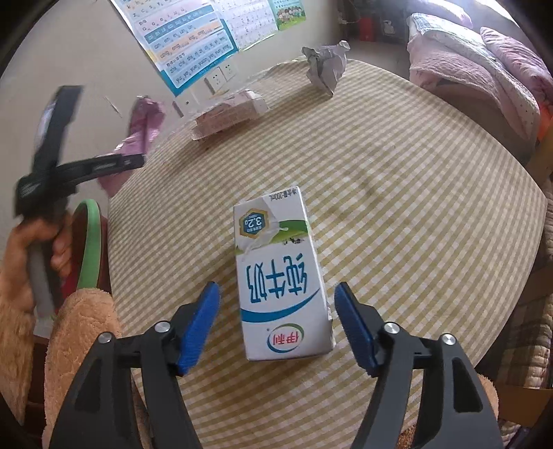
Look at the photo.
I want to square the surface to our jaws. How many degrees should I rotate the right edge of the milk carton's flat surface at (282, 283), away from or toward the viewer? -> Turn it 17 degrees away from the viewer.
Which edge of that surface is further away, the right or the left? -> The left edge.
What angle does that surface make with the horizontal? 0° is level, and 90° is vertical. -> 2 degrees.
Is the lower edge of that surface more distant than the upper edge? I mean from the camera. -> No.
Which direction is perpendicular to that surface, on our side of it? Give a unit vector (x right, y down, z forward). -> (-0.30, -0.41, -0.86)
